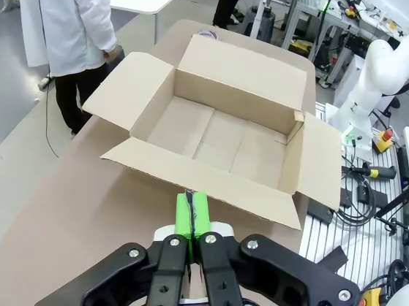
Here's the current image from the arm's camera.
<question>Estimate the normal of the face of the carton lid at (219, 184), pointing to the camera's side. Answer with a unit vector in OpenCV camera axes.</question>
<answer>(0.31, -0.87, -0.39)</answer>
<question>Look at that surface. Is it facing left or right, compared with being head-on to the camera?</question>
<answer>Right.</answer>
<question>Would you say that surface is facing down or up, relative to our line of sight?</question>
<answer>Up.</answer>
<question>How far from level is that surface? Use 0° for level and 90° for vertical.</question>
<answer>32°.</answer>
